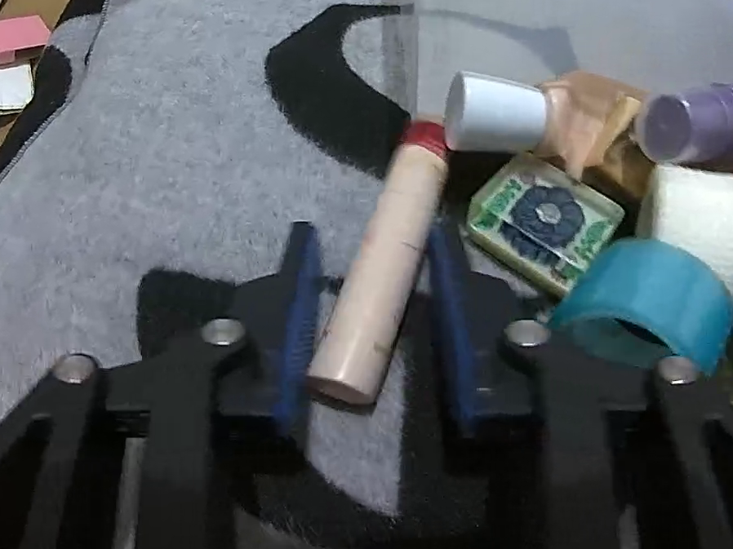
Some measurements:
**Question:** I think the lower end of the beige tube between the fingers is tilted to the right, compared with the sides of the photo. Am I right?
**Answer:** No.

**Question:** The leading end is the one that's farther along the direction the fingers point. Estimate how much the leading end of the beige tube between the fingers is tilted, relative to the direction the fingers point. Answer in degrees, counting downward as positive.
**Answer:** -29

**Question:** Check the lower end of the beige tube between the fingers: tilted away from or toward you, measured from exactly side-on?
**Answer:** Toward.

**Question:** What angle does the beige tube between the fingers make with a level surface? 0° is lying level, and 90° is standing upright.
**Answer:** 1°.

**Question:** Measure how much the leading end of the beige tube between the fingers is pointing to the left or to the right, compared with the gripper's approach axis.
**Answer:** Right by 20°.

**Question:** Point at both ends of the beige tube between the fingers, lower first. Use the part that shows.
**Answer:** 337,399 and 433,123

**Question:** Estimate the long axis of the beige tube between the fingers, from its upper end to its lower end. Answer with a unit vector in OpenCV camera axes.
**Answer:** x=-0.31, y=0.85, z=-0.43

